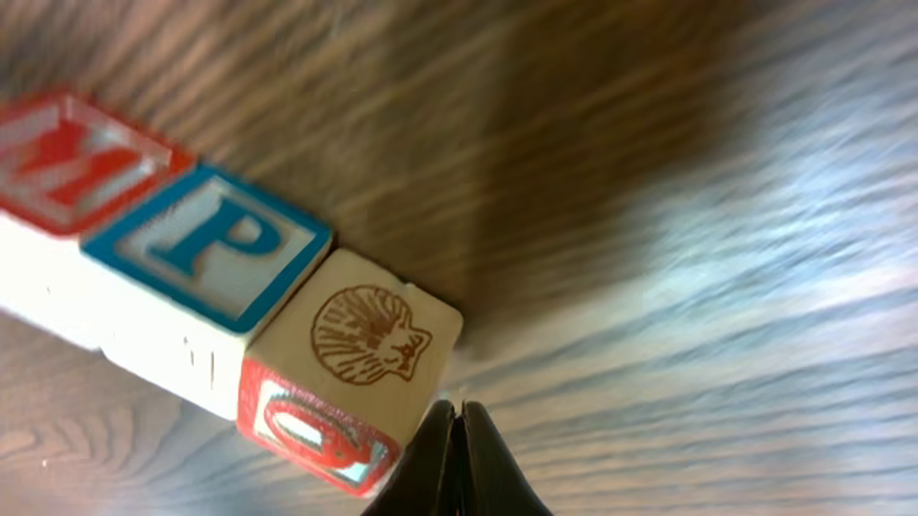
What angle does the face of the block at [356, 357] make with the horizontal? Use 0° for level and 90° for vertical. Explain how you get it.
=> Normal (right, down, forward): (0.35, -0.55, -0.76)
Up: (-0.28, 0.60, -0.75)
Result: 82°
